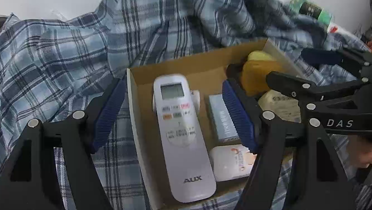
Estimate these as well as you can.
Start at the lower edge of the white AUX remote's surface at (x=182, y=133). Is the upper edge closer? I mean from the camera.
No
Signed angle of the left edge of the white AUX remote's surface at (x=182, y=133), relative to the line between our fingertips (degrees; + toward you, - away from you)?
-1
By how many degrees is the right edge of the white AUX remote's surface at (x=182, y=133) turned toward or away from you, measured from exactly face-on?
Away by 2°
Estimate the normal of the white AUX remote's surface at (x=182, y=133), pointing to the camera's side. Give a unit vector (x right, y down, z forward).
[0.04, -0.44, -0.90]
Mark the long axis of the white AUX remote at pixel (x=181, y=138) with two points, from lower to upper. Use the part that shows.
(x=198, y=200) and (x=165, y=75)
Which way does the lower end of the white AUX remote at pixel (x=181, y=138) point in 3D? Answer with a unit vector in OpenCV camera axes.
[0.25, 0.87, -0.41]
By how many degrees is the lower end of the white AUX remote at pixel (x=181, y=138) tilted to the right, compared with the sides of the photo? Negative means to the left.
15
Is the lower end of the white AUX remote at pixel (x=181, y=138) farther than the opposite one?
No
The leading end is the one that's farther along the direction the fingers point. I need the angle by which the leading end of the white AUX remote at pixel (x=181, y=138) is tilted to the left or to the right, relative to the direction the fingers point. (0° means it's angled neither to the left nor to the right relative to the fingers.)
Left by 13°
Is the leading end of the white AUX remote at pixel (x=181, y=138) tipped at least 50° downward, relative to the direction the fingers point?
No
